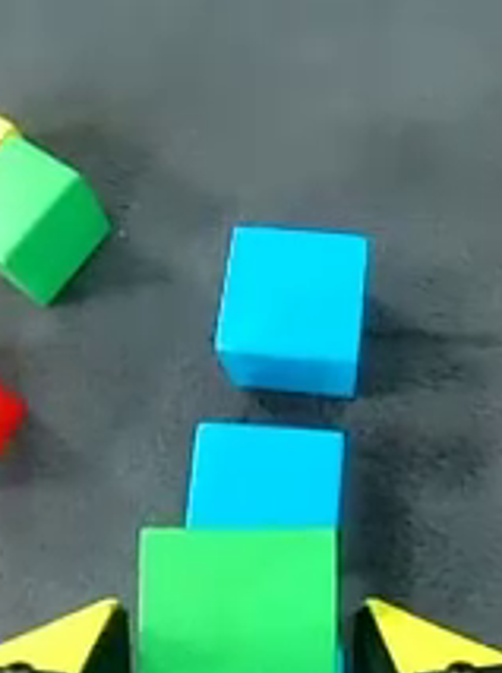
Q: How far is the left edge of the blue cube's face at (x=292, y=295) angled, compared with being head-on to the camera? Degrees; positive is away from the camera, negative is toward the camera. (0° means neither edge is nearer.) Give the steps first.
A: Normal (right, down, forward): [-0.13, -0.33, -0.93]
Result: 4
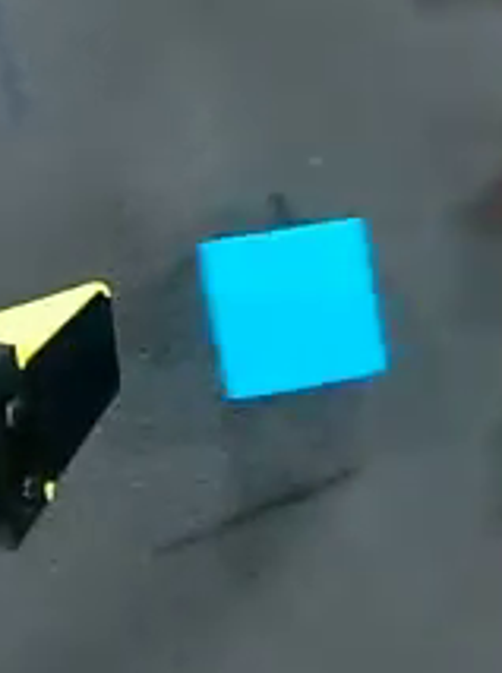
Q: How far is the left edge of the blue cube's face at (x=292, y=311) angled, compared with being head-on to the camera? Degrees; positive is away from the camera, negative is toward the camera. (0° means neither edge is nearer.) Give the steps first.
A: Normal (right, down, forward): [0.03, 0.15, -0.99]
Result: -5
